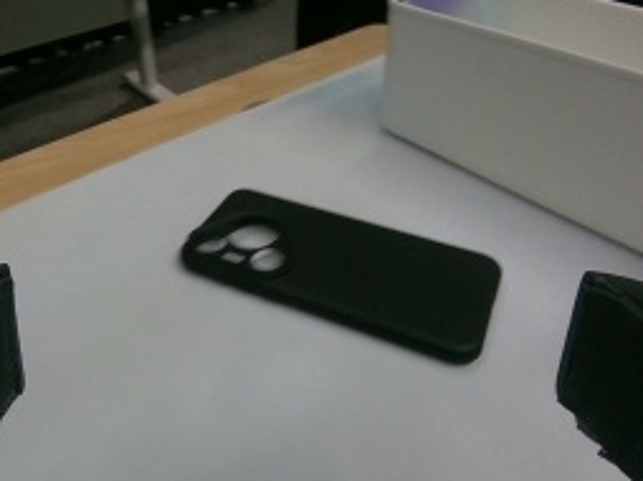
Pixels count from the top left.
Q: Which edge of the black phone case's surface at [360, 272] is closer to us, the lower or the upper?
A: The lower edge
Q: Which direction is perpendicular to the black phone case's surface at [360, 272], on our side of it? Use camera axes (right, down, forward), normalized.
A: (0.08, -0.76, -0.64)
